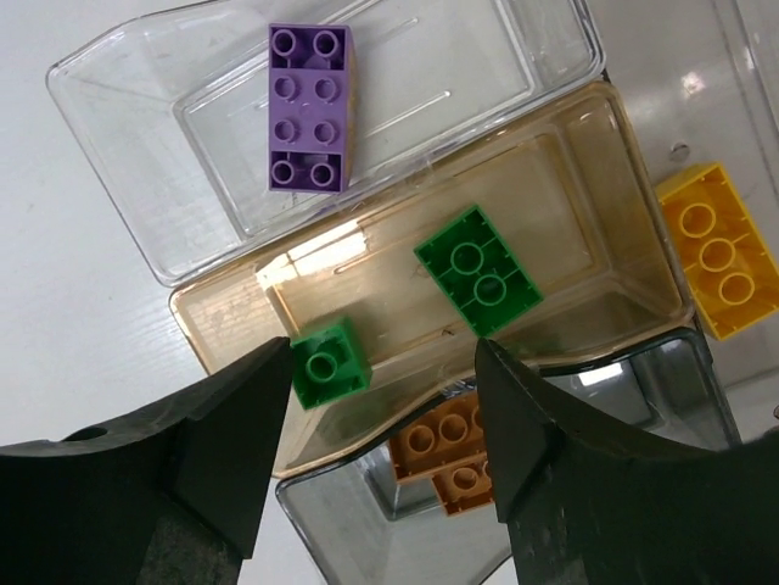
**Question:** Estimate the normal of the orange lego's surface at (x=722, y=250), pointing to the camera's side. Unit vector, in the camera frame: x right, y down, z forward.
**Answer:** x=-0.10, y=0.19, z=-0.98

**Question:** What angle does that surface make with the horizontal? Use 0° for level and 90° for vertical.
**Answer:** 3 degrees.

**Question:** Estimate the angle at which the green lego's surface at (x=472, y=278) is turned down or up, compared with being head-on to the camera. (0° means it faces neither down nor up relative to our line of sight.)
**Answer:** 7 degrees down.

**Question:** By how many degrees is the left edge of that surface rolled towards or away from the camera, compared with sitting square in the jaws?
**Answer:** 5 degrees away from the camera.

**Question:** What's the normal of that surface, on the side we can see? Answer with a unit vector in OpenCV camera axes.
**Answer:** x=-0.12, y=0.15, z=-0.98

